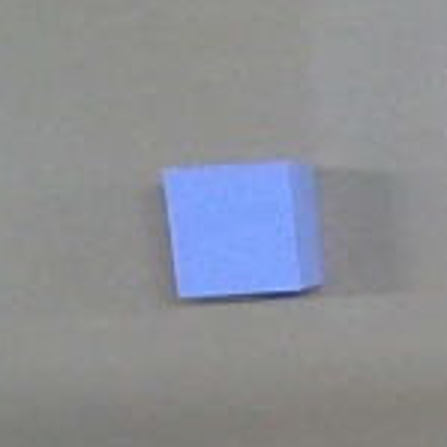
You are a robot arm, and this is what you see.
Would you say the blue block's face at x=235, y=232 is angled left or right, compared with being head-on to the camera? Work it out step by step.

Normal (right, down, forward): [-0.25, 0.04, -0.97]
Result: Left

